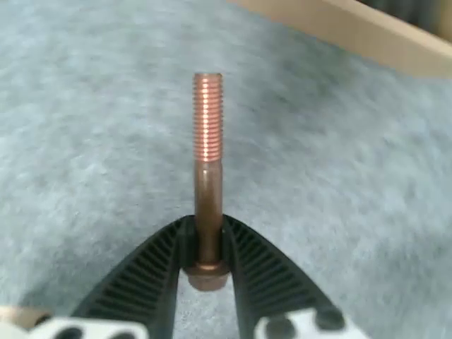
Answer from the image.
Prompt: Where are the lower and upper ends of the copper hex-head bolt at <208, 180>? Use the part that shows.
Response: <206, 289> and <210, 73>

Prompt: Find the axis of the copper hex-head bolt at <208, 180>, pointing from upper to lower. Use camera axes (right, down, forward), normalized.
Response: x=-0.03, y=0.97, z=0.26

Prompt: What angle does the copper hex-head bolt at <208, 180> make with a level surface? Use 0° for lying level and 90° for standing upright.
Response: 0 deg

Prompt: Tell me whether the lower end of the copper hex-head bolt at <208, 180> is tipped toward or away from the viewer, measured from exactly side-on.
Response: away

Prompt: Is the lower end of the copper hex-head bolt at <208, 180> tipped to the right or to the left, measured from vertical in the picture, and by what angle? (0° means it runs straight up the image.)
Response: 1 deg left

